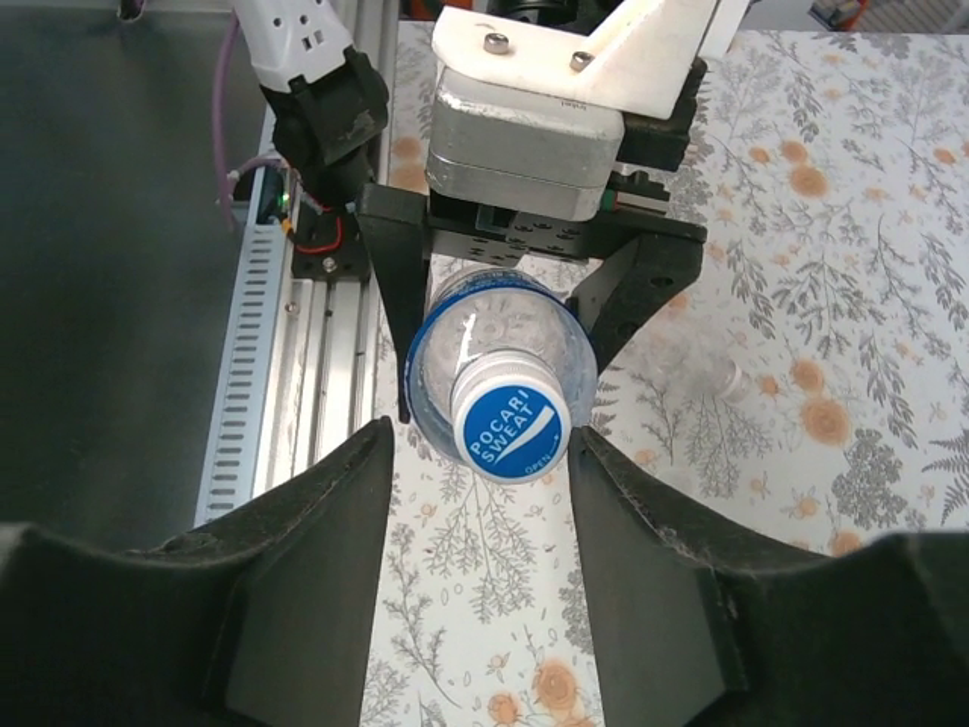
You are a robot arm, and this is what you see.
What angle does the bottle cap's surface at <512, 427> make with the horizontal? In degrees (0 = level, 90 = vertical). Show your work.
Normal (right, down, forward): (0.04, 0.26, -0.97)
Up: (0.04, -0.40, -0.91)
Result: 39°
